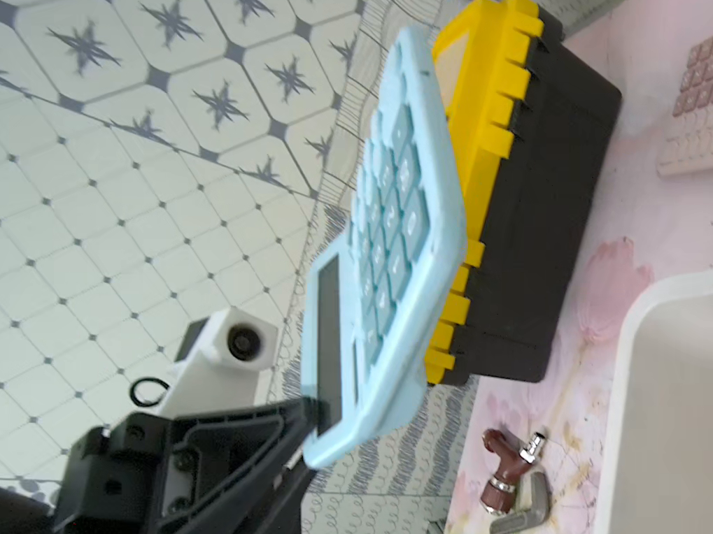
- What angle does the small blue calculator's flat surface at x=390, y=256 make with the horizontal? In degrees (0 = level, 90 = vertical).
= 8°.
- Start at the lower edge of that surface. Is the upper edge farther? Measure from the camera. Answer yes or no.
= Yes.
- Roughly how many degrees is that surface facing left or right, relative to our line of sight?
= 74° left.
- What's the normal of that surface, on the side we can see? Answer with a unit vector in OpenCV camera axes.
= x=-0.96, y=-0.15, z=-0.21
